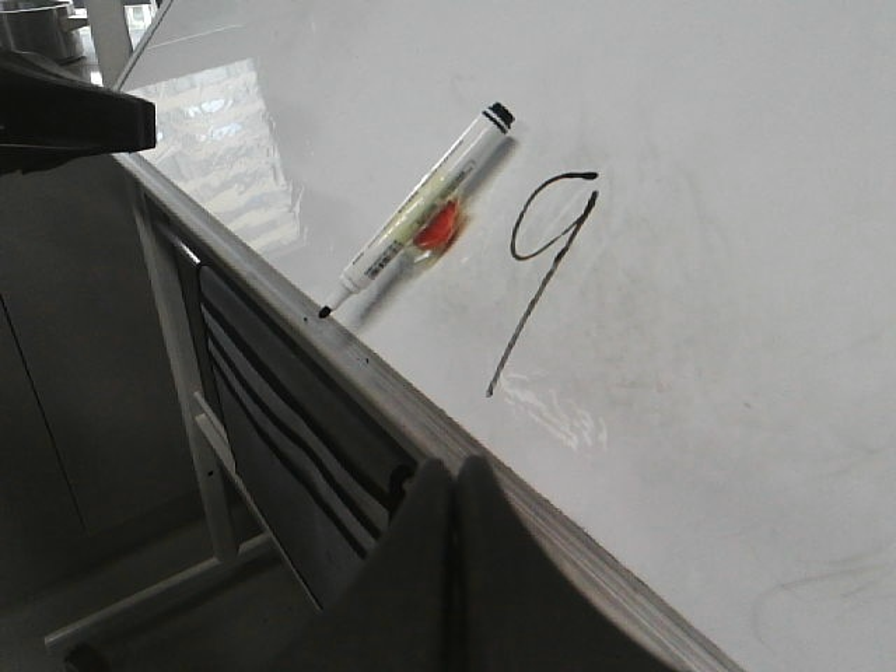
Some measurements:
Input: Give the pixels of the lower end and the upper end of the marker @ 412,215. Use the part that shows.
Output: 319,317 and 508,110
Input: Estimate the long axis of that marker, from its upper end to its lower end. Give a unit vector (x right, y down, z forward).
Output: x=-0.68, y=0.71, z=0.15
